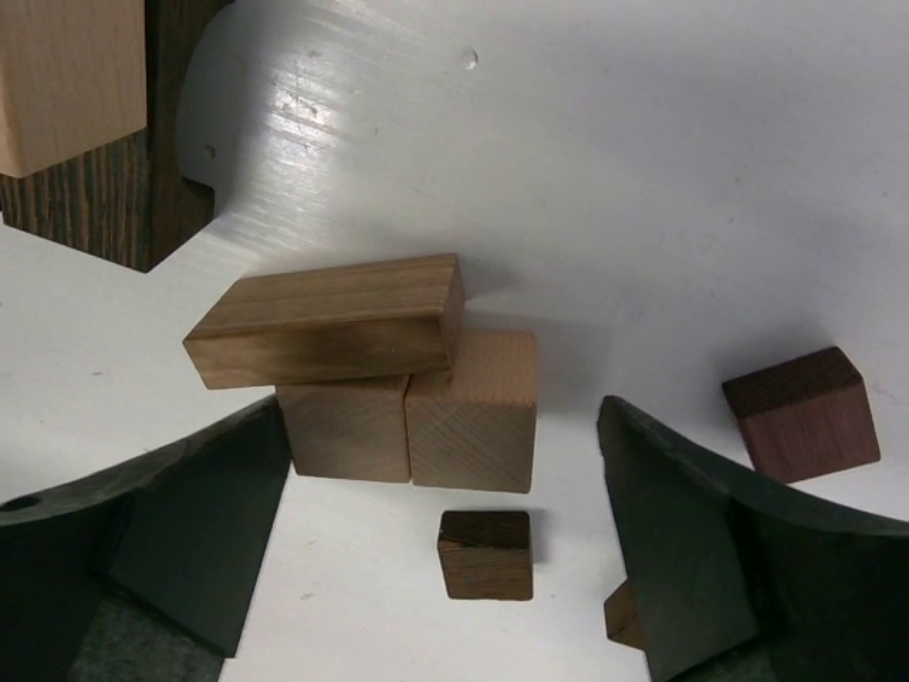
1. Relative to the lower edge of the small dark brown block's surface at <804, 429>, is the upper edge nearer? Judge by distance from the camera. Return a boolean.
True
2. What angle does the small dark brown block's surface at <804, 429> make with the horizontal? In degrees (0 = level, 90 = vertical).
2 degrees.
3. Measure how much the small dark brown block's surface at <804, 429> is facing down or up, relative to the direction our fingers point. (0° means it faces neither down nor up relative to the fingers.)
17 degrees up.
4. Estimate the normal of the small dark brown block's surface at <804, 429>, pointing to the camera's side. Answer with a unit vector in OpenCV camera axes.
(-0.16, 0.54, -0.83)
